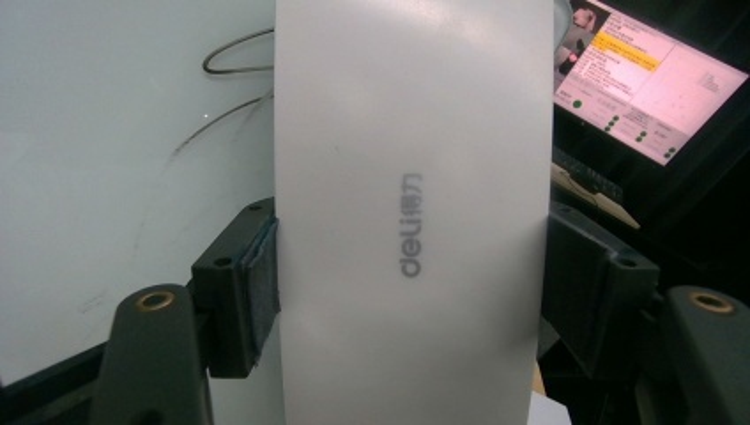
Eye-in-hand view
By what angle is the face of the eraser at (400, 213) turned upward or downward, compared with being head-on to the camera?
Downward by 6 degrees.
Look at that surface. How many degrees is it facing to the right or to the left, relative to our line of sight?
To the right by 4 degrees.
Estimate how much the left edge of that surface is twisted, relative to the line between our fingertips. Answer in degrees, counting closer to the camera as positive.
0
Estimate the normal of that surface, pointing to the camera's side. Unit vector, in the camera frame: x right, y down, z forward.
(0.01, 0.10, -1.00)
